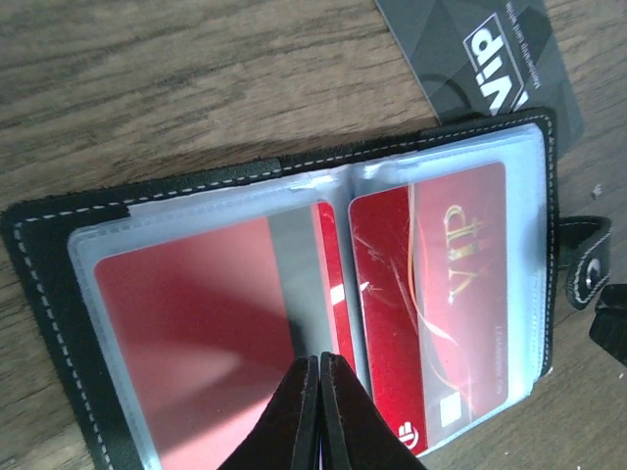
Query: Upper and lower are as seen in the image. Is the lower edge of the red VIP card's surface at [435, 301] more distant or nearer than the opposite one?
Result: More distant.
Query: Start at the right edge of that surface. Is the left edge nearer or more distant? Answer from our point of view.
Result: Nearer.
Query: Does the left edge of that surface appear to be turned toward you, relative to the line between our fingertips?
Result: Yes.
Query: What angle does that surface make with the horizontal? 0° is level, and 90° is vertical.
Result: 1°.
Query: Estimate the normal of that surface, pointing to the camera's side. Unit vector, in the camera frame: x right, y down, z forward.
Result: x=0.41, y=0.18, z=-0.89
